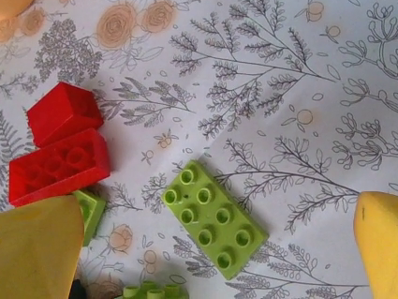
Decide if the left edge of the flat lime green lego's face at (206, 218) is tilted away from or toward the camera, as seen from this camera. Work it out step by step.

Normal (right, down, forward): (-0.44, -0.15, -0.88)
Result: Away from the camera

